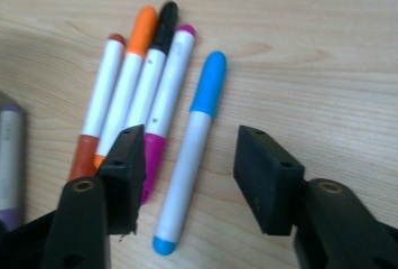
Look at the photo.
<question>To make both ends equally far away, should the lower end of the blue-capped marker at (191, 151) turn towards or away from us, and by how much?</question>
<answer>Turn it away from us by 10 deg</answer>
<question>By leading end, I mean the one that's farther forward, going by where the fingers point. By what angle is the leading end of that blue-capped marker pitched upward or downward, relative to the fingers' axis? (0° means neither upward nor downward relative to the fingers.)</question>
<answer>Up by 61 deg</answer>
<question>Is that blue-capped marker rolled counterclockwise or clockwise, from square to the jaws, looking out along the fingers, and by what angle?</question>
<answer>CW by 19 deg</answer>
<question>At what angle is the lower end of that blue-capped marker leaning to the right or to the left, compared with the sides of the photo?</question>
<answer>Left by 16 deg</answer>
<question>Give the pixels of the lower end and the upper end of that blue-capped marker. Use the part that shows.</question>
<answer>(162, 254) and (219, 51)</answer>
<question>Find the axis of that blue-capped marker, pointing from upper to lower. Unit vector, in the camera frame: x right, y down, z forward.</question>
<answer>[-0.26, 0.94, -0.22]</answer>
